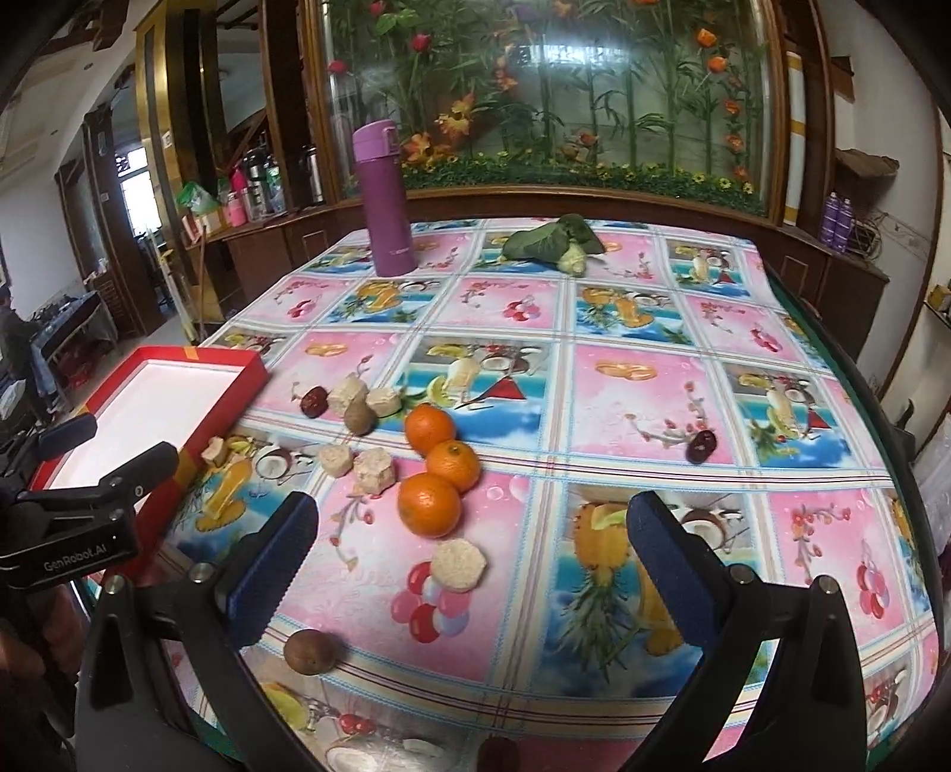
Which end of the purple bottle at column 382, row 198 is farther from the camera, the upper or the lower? lower
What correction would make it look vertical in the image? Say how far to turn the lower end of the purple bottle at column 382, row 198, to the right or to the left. turn it left by 9 degrees
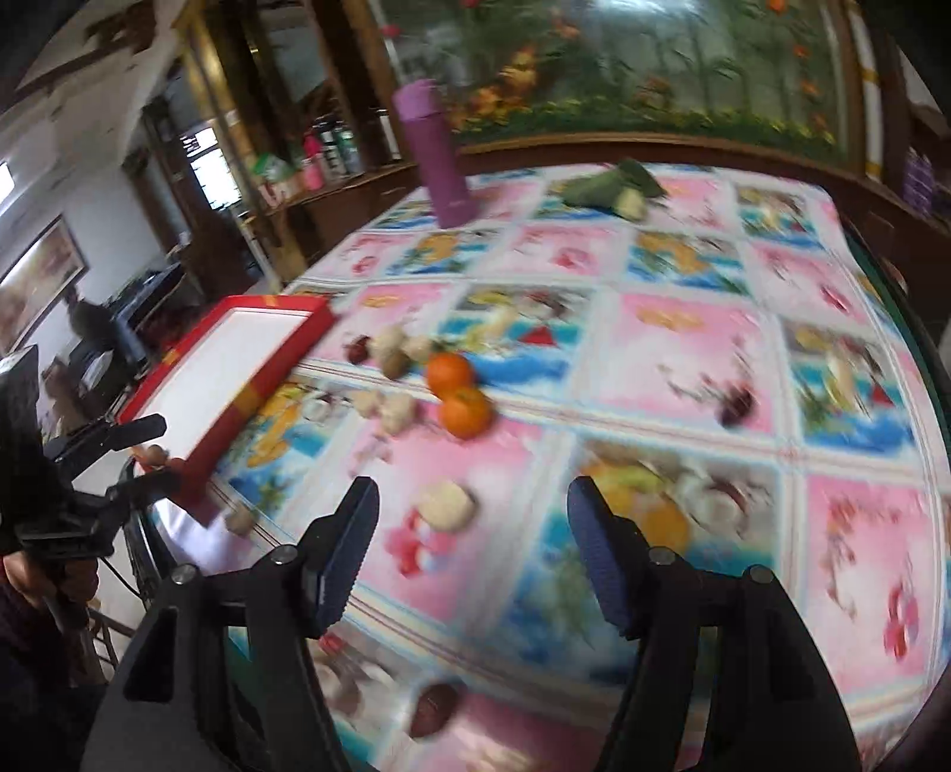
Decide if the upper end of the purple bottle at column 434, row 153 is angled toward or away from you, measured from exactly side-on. toward
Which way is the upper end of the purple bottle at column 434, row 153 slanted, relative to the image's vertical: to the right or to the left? left
